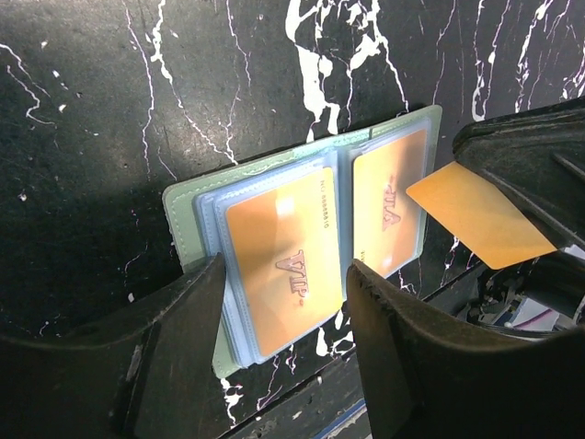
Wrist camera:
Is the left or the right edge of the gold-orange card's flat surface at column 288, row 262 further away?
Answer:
the right edge
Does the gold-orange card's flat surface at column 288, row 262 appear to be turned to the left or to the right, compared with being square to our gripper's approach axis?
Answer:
to the right
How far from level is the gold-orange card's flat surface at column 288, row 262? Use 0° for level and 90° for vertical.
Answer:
3°
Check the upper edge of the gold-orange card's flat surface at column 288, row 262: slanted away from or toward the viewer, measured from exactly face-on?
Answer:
toward the viewer
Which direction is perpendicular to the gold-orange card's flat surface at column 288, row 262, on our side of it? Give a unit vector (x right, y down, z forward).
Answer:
x=0.57, y=0.32, z=-0.76
